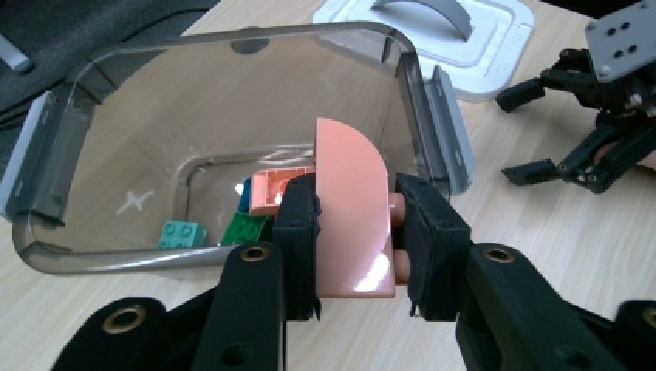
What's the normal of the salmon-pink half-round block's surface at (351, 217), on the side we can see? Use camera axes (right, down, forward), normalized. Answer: (0.01, -0.40, -0.92)
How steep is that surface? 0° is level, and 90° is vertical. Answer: 3 degrees.
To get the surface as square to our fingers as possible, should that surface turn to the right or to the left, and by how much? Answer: Turn it left by 1 degree.
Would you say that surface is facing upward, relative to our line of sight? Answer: Yes.
